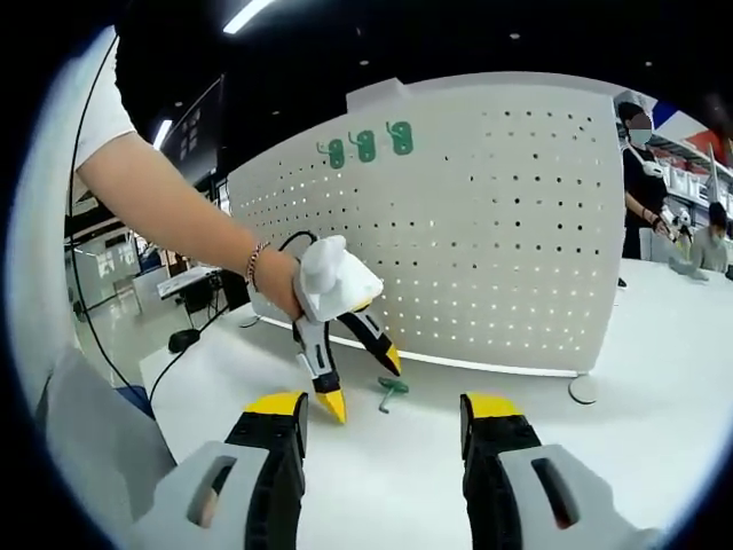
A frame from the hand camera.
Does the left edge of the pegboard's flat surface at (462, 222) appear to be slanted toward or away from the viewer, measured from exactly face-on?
away

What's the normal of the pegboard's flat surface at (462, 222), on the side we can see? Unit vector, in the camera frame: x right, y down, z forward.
(-0.51, 0.31, -0.80)

